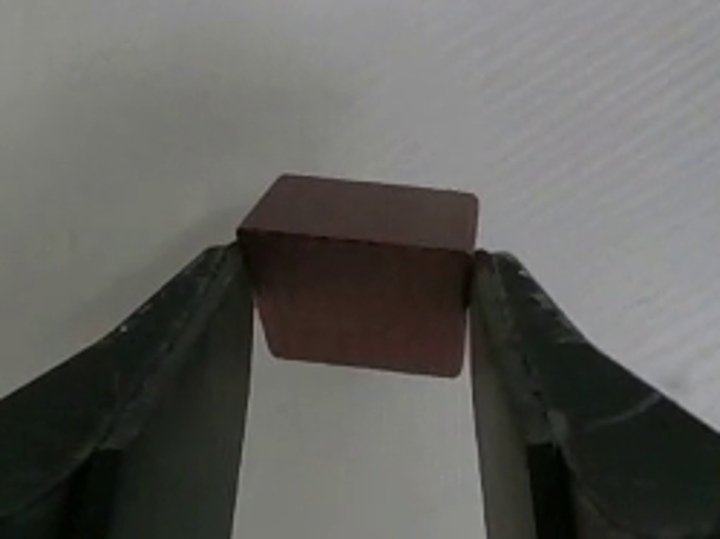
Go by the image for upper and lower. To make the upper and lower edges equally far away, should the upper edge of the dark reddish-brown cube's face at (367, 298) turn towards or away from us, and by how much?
Turn it 51° away from us
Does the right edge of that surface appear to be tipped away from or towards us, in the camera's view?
Towards us
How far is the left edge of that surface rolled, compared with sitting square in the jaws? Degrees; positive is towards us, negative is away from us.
-7
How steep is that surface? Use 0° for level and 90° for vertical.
36°
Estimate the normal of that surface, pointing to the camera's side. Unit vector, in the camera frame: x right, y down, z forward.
(-0.15, 0.76, -0.64)
